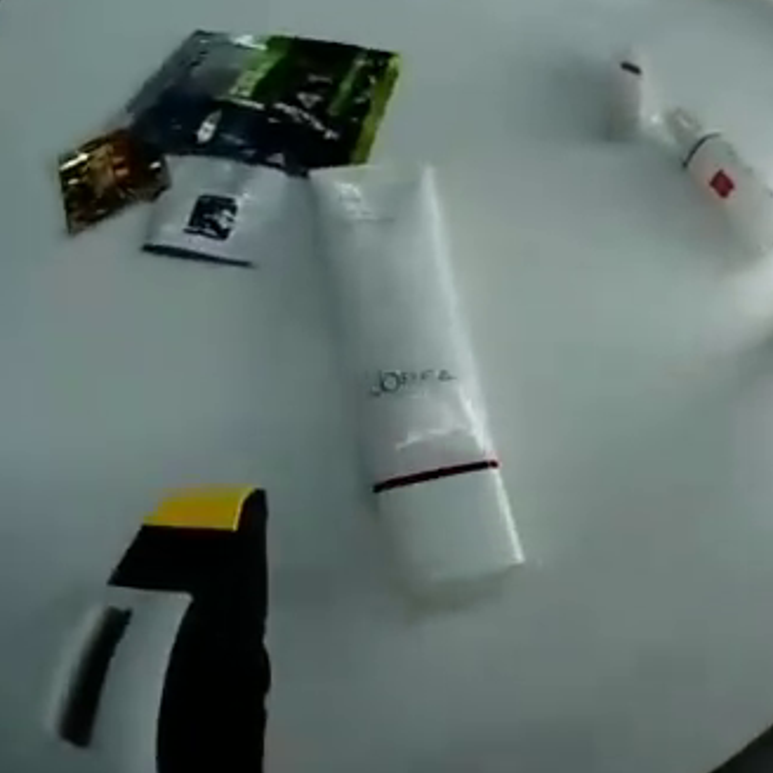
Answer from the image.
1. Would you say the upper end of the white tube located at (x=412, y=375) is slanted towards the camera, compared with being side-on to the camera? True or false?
false
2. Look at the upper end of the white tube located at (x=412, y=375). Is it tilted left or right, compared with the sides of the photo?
left
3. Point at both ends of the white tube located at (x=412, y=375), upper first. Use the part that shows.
(x=381, y=161) and (x=460, y=584)
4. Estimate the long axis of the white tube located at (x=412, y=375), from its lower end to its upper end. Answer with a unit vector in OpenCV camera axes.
x=-0.13, y=-0.87, z=0.47
